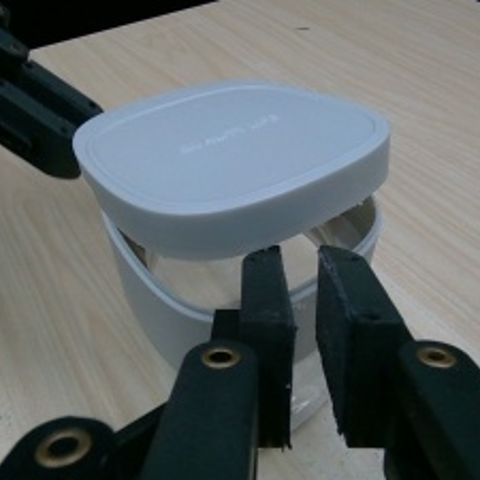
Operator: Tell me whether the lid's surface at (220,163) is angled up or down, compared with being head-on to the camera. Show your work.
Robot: Normal (right, down, forward): (-0.08, -0.76, -0.65)
Result: up
